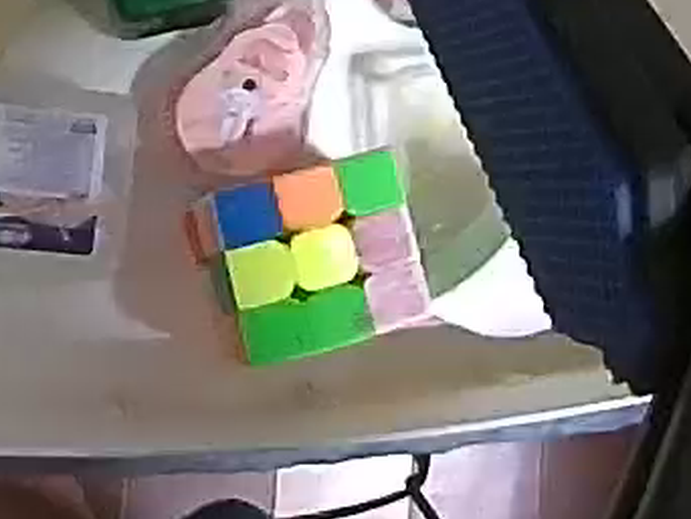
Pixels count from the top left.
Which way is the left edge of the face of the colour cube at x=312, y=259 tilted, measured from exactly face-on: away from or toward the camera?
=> Toward the camera.
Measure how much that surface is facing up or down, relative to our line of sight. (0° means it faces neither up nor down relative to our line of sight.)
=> 1 deg up.
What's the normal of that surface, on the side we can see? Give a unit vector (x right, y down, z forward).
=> [0.25, -0.02, -0.97]
